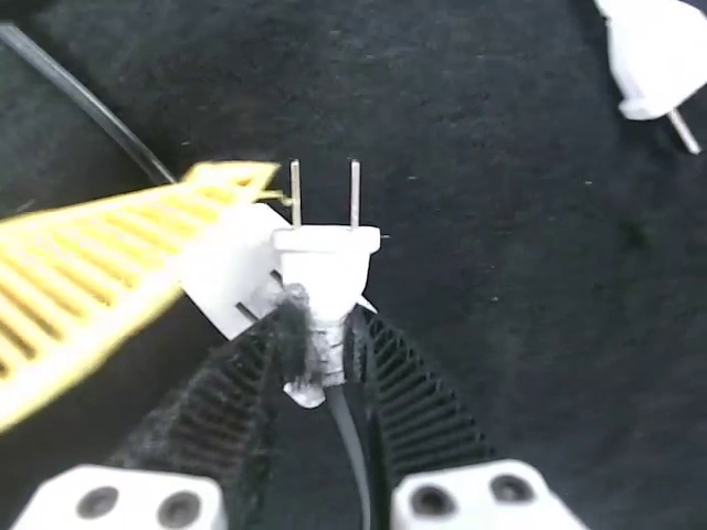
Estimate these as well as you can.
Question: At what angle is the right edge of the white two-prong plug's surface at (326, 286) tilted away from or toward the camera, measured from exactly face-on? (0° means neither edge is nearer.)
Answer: toward by 4 degrees

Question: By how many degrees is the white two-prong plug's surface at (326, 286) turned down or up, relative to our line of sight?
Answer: down by 22 degrees

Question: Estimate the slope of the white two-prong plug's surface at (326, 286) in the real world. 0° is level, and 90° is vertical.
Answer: 3 degrees

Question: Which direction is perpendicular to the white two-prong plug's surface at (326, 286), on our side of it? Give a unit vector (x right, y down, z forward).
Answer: (-0.02, 0.34, -0.94)

